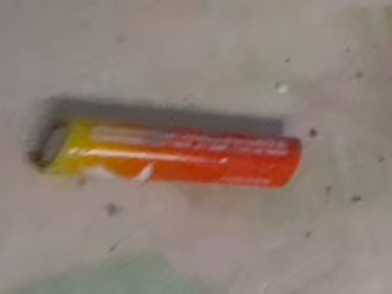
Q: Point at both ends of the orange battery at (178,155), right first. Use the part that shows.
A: (298,165) and (41,144)
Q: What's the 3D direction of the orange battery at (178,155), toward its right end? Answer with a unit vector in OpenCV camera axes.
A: (0.89, 0.23, 0.39)
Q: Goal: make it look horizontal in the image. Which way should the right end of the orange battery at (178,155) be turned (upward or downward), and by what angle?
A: Turn it upward by 5 degrees.
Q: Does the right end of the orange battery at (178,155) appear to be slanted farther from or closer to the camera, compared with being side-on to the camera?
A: Farther from the camera.
